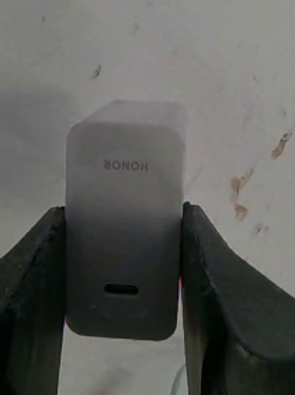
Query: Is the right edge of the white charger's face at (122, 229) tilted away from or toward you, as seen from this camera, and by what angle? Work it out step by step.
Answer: Normal (right, down, forward): [-0.07, 0.23, -0.97]
Result: 7 deg toward me
